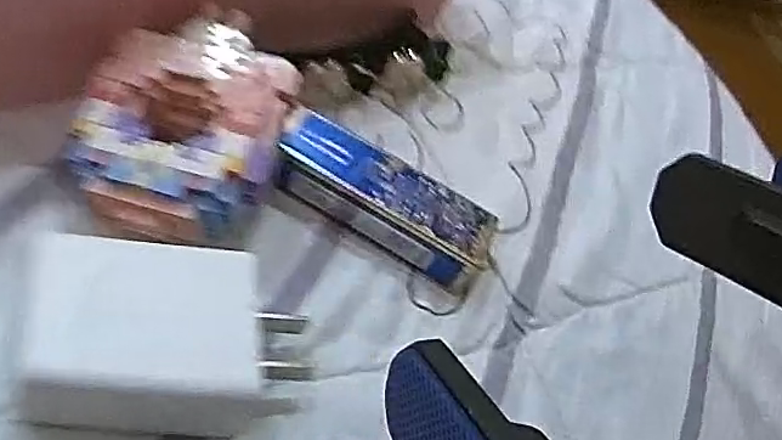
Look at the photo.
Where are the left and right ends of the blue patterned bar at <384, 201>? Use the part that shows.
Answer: <278, 138> and <488, 266>
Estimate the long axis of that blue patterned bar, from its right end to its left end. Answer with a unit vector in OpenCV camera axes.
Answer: [-0.86, -0.51, -0.03]
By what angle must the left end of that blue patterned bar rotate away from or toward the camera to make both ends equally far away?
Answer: Turn it away from the camera by 1°.
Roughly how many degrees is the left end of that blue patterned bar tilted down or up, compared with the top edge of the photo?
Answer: Up by 31°.
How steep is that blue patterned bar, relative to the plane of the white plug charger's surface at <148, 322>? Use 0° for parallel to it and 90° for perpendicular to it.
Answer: 0°.
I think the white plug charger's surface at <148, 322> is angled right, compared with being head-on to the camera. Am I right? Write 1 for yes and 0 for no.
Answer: 1
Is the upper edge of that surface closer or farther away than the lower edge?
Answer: Farther away.
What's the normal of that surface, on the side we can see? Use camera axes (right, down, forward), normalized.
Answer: [0.38, -0.60, -0.70]
